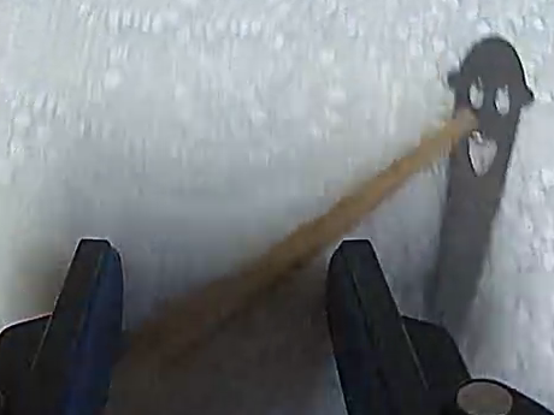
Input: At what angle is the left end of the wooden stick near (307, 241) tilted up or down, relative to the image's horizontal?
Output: 35 degrees down.
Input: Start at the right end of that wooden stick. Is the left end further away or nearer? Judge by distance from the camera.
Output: Nearer.
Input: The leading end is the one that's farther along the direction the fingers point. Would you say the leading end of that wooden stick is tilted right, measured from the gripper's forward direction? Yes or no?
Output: Yes.
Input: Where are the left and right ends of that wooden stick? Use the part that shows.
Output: (131, 359) and (476, 114)
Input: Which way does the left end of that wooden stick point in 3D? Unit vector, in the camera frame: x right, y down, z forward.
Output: x=-0.80, y=0.55, z=-0.24
